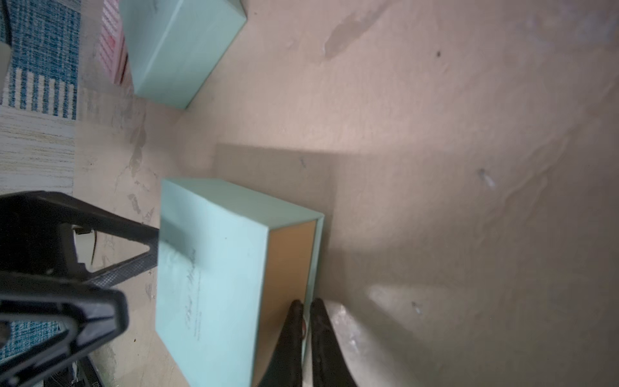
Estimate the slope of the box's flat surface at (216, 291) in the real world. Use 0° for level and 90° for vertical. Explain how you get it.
Normal (right, down, forward): [-0.57, 0.03, -0.82]
Up: [-0.54, -0.02, -0.84]
Result: 3°
